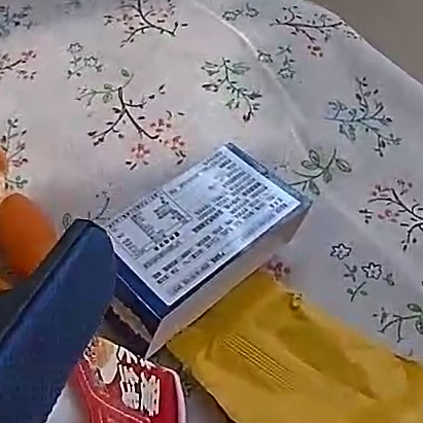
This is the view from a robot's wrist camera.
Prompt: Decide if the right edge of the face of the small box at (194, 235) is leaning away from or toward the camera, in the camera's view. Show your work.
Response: Normal (right, down, forward): x=-0.09, y=-0.63, z=-0.77
Result: Toward.

